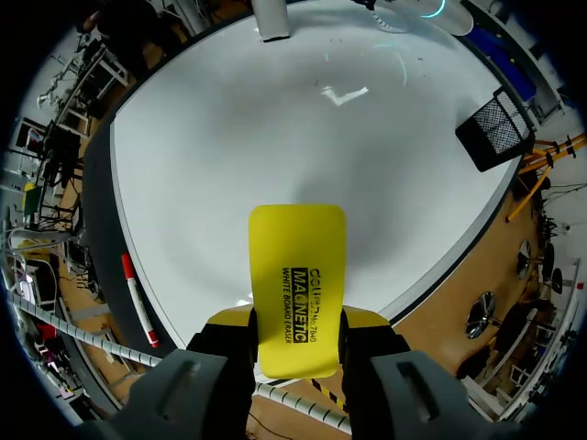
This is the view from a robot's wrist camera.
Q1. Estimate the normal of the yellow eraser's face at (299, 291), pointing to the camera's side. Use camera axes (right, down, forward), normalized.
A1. (-0.02, -0.04, -1.00)

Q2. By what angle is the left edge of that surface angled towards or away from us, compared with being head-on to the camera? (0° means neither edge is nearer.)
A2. 0°.

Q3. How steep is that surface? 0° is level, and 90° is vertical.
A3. 6°.

